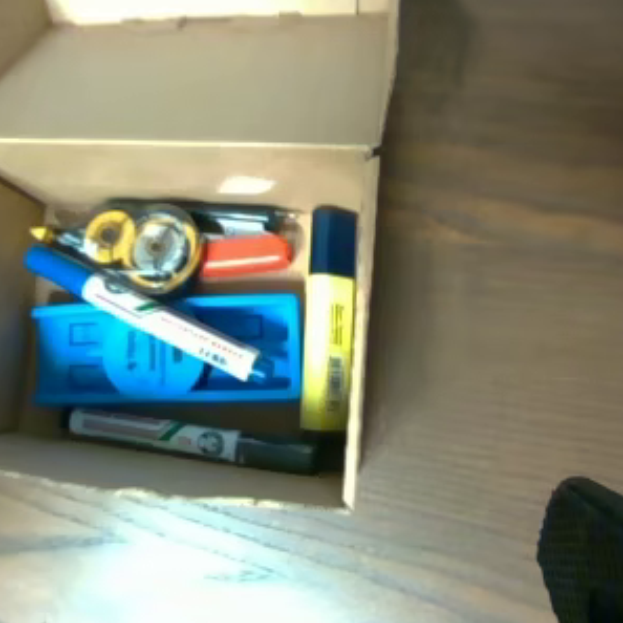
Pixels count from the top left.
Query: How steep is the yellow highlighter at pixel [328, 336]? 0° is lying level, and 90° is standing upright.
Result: 0°
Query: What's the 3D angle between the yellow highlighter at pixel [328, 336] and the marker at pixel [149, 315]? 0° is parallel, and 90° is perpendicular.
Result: 68°
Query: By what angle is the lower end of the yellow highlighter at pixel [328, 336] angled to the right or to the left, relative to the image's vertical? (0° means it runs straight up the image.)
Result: left by 3°
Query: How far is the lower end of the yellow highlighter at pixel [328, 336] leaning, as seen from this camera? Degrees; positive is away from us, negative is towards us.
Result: -3
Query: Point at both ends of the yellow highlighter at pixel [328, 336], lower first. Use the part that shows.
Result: [321, 467] and [336, 208]
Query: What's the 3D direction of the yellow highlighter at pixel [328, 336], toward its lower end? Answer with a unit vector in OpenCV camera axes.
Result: [-0.06, 0.99, -0.09]
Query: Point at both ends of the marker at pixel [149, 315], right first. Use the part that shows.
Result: [268, 376] and [27, 252]
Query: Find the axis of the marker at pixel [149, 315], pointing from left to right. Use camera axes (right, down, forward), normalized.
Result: [0.90, 0.43, -0.11]
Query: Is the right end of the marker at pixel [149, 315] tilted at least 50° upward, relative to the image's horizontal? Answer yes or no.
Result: no
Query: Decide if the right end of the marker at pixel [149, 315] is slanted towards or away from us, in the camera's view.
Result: towards
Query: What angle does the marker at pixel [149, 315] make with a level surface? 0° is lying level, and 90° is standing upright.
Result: 0°
